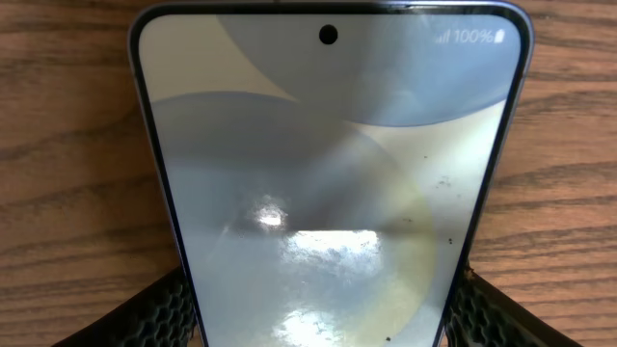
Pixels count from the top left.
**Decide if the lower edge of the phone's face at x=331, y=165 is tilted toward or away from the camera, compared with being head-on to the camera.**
away from the camera

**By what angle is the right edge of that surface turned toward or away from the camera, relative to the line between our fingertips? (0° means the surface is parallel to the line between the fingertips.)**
0 degrees

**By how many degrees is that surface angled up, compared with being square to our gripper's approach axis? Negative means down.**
-1

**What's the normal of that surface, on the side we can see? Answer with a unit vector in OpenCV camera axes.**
[0.00, 0.46, -0.89]

